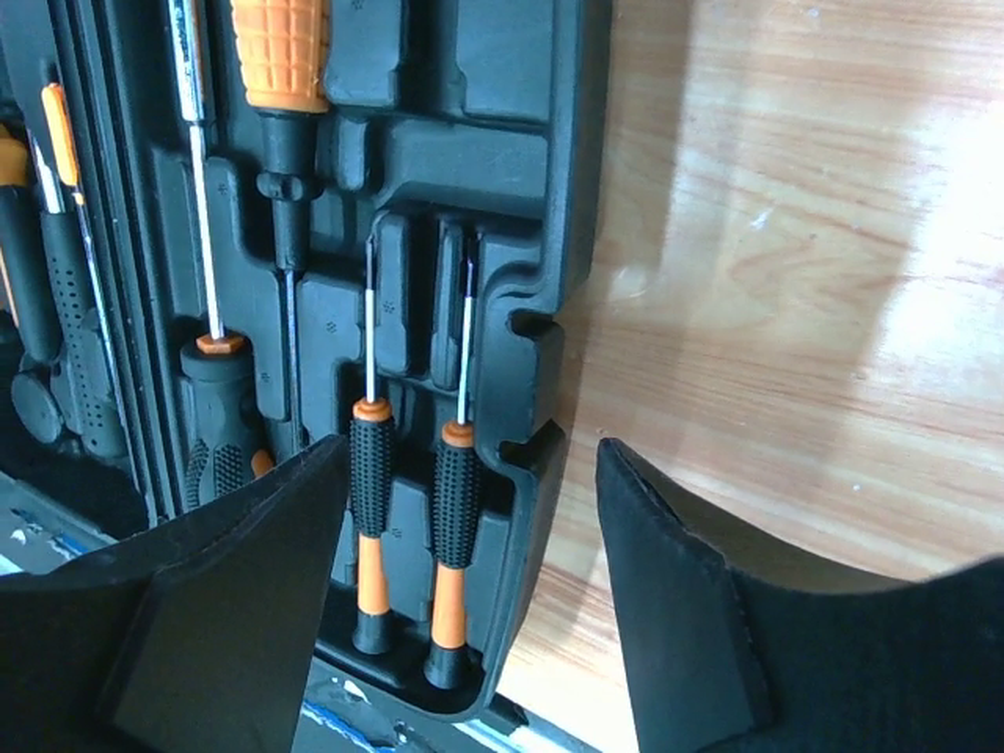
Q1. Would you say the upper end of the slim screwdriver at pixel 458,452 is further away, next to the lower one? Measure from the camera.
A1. no

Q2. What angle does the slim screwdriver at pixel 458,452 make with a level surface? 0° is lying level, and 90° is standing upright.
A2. 1°

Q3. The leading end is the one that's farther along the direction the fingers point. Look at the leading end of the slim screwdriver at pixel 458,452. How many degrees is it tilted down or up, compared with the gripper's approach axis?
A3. up by 63°

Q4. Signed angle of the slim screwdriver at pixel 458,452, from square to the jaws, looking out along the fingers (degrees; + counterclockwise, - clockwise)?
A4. -5

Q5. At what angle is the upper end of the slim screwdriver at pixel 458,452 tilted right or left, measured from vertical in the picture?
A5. right by 4°

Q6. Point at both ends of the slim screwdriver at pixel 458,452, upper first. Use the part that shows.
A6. 472,236 and 443,687

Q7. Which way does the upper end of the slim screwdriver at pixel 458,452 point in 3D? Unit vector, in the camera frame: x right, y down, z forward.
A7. x=0.08, y=-0.92, z=-0.39

